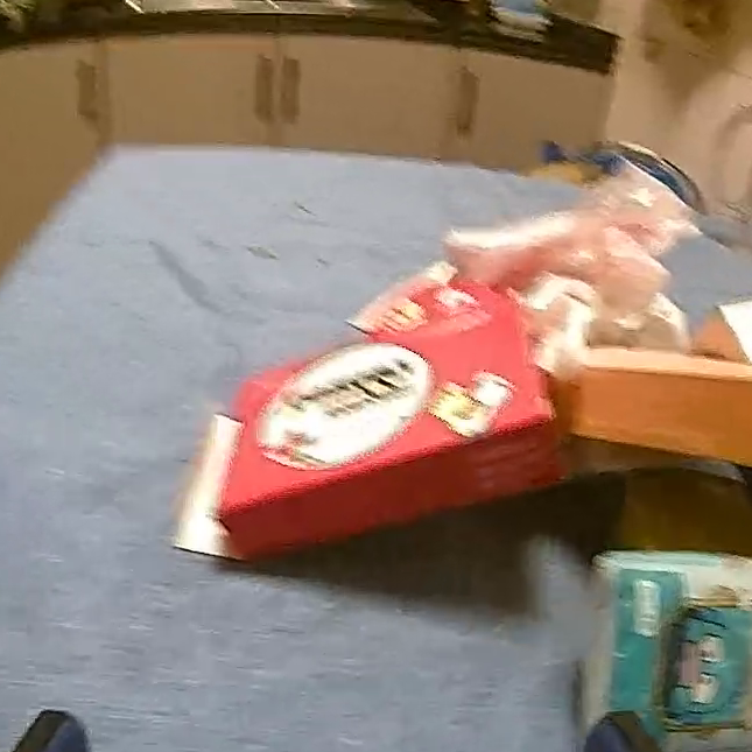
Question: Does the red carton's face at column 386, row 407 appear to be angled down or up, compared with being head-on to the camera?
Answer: up

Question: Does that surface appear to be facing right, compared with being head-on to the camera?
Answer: no

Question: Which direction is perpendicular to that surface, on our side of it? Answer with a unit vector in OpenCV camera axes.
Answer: [-0.39, -0.77, -0.50]

